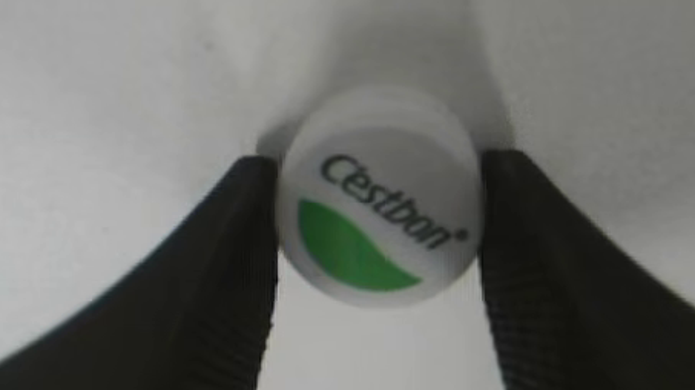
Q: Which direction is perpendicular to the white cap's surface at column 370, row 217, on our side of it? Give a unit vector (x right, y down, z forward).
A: x=-0.14, y=0.44, z=-0.89
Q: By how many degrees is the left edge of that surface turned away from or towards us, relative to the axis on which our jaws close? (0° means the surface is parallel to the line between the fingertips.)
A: 7° away.
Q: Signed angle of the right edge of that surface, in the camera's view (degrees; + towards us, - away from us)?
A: 7
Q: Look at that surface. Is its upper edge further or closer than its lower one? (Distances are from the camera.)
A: Closer.
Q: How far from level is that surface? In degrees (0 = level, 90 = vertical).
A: 7°.
